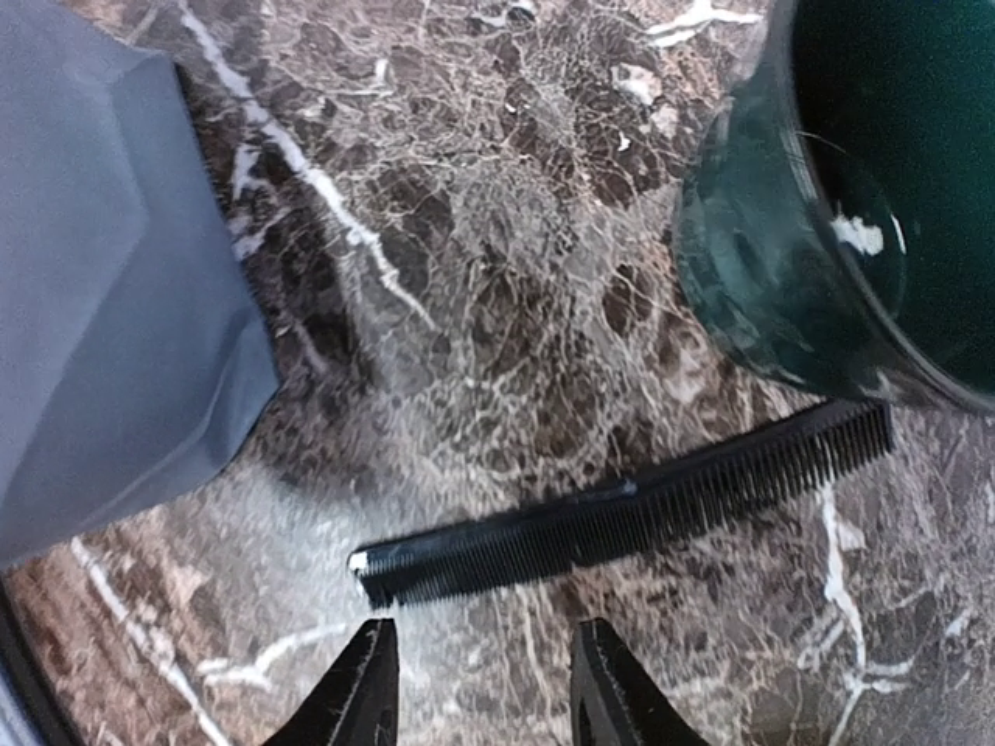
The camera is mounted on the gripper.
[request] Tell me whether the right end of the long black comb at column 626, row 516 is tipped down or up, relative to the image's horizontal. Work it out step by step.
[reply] Ends: right column 890, row 412; left column 353, row 588
Result: Up.
